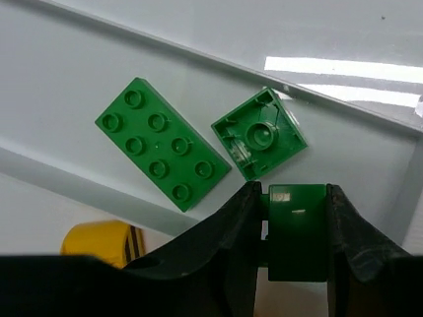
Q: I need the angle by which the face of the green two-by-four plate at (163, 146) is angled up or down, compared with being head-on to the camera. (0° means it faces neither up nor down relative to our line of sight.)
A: 2° down
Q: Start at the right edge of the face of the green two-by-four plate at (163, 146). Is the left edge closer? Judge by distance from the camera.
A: no
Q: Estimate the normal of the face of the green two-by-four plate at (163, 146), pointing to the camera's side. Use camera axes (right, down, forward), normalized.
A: [-0.27, 0.07, -0.96]
